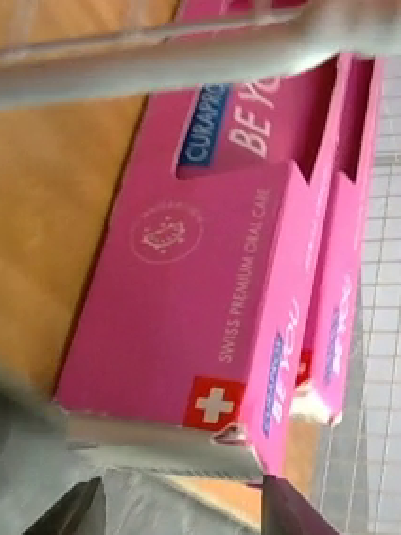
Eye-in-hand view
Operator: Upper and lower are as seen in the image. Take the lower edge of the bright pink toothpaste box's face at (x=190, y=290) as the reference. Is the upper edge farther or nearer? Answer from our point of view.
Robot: farther
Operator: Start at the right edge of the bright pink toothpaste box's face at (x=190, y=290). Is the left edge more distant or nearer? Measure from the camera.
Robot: more distant
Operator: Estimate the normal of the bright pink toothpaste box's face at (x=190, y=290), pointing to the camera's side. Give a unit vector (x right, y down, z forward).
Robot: (-0.26, -0.53, -0.81)
